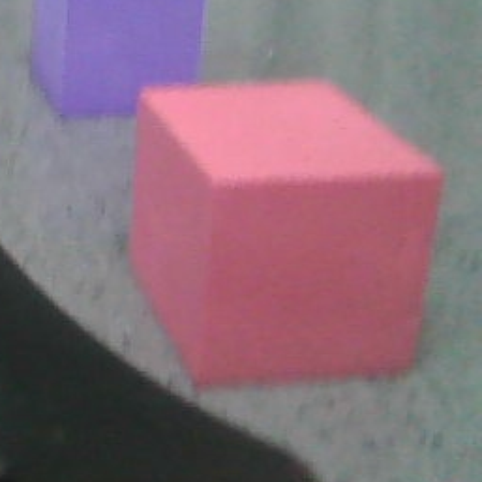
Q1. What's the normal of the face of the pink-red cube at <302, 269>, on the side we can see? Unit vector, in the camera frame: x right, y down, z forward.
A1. x=0.35, y=0.49, z=-0.80

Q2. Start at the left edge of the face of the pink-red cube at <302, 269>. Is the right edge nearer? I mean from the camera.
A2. no

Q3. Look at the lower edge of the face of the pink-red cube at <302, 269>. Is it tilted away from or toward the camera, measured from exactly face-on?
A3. away from the camera

